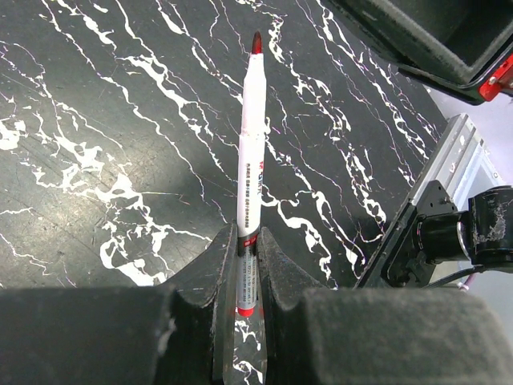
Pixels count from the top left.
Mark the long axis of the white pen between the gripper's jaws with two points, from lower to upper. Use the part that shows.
column 245, row 316 and column 257, row 32
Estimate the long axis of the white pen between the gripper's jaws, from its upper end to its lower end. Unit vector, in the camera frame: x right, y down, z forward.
[-0.05, 0.90, 0.43]
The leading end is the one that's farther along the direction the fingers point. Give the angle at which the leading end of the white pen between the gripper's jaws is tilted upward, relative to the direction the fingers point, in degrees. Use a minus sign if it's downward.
66
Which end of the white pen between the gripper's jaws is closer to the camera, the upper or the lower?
upper
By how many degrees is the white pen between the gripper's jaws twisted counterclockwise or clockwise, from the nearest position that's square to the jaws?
3° CW
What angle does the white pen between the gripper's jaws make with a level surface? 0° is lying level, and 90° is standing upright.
35°
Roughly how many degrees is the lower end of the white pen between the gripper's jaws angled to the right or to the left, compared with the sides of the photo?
3° left
